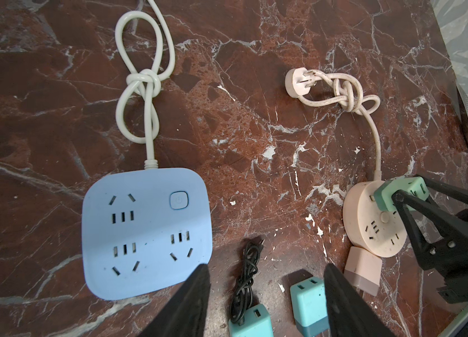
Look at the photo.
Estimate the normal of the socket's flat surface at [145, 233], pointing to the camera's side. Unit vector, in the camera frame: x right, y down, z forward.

[0.20, -0.17, -0.97]

